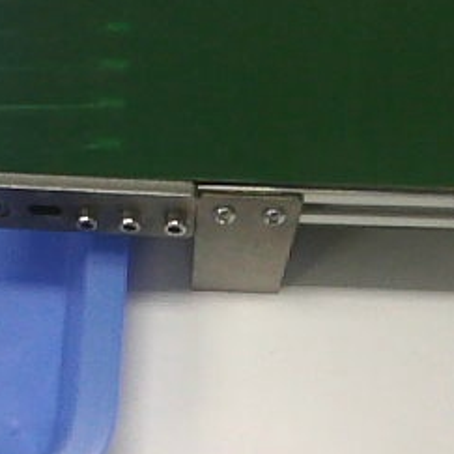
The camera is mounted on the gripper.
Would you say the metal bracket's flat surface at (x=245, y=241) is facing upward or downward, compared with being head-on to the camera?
Downward
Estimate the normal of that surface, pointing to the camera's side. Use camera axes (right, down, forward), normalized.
(0.02, 0.86, -0.50)
